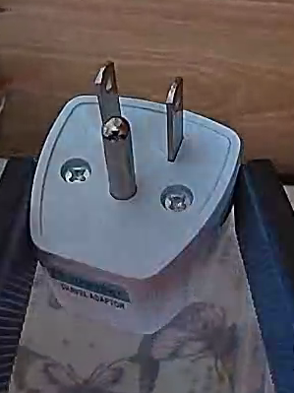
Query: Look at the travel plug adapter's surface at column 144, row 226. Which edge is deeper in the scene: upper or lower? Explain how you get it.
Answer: Normal (right, down, forward): [-0.07, -0.46, -0.88]
Result: The upper edge.
